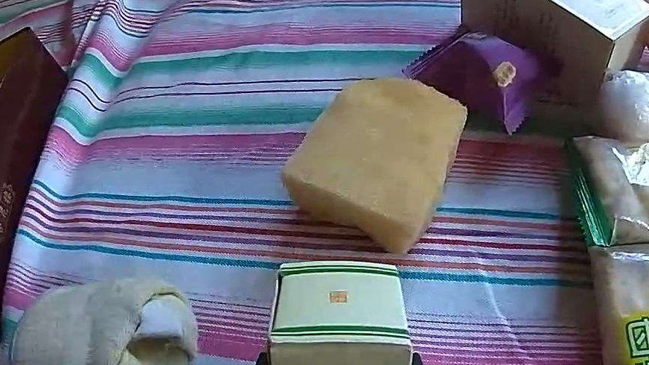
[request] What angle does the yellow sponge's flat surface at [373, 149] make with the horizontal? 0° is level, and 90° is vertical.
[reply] 2°
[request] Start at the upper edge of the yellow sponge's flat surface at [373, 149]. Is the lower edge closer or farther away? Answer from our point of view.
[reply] closer
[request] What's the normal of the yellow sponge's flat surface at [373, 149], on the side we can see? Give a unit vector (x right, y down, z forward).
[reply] x=-0.18, y=-0.59, z=-0.78
